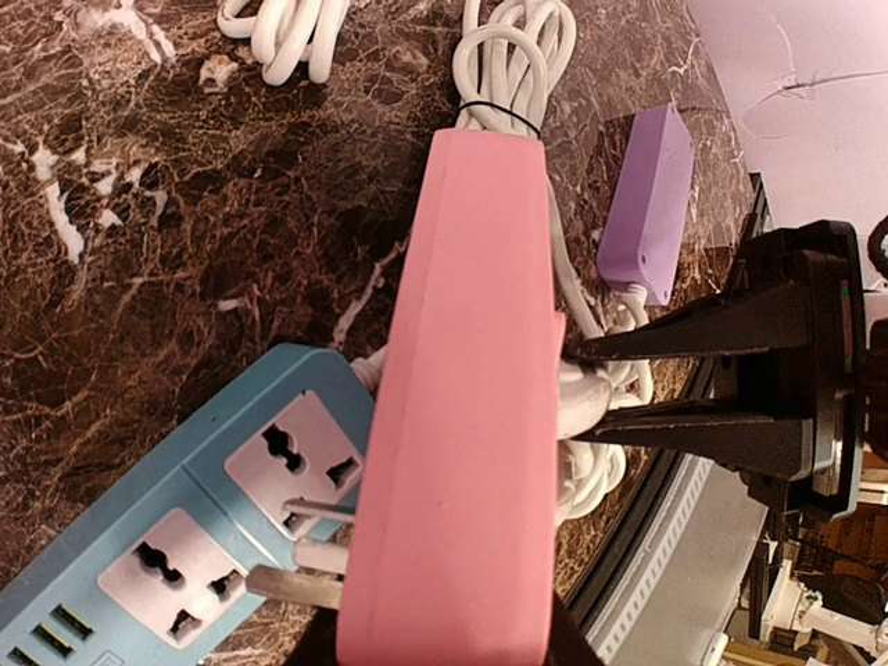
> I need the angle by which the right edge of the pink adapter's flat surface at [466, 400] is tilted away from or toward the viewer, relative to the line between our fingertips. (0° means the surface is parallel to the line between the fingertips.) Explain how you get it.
Normal (right, down, forward): (0.01, -0.55, -0.83)
Line between the fingertips: (1.00, -0.02, 0.01)
Result: Away by 1 deg.
